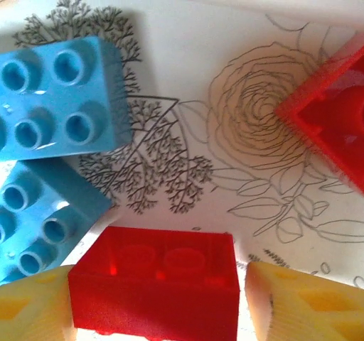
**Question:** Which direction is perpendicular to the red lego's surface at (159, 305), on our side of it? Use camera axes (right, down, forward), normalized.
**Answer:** x=-0.10, y=0.20, z=-0.97

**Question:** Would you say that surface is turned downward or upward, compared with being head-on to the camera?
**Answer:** down

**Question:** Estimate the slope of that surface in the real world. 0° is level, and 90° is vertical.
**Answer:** 2 deg

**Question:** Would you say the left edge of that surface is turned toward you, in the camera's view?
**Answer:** no

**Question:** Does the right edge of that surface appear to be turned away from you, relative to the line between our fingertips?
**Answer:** no

